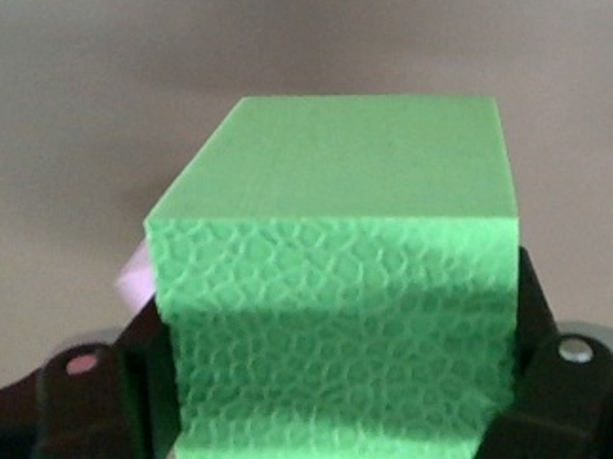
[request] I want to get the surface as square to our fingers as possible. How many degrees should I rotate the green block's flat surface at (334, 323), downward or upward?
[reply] Turn it upward by 3°.
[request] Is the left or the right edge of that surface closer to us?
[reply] The right edge.
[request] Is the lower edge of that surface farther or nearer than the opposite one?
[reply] Farther.
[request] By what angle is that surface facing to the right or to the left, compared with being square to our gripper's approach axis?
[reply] To the left by 3°.
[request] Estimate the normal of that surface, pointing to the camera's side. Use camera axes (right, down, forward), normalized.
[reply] [-0.16, 0.44, -0.88]
